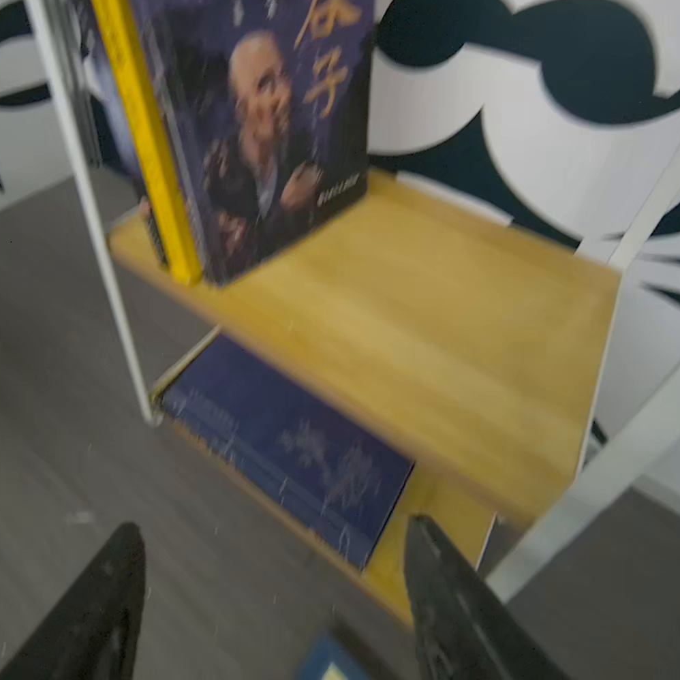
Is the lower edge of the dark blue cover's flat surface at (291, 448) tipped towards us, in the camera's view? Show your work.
Normal (right, down, forward): (0.11, -0.55, -0.83)
Result: Yes
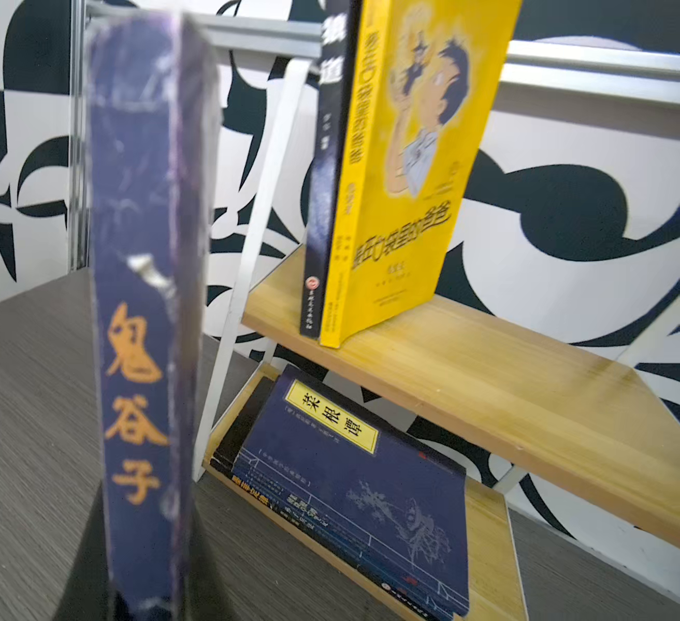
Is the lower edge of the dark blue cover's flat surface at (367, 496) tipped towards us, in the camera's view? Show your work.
Normal (right, down, forward): (0.39, -0.77, -0.51)
Result: Yes
